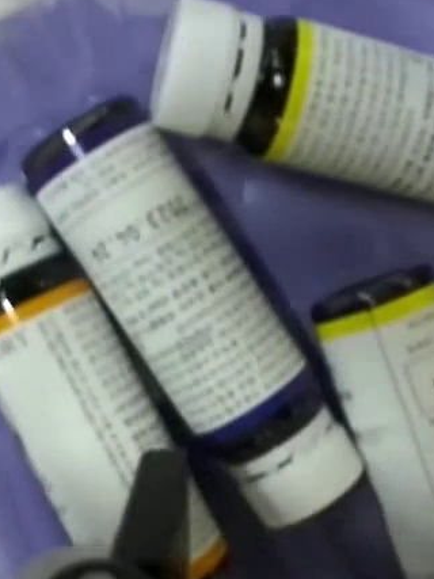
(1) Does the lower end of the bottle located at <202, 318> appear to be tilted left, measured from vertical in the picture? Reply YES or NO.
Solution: NO
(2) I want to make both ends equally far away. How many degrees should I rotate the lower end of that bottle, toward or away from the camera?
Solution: Turn it 4° toward the camera
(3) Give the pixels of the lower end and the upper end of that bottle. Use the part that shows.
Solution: <321, 510> and <77, 117>
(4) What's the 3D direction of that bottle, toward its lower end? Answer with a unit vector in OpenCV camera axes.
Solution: (0.52, 0.85, 0.05)
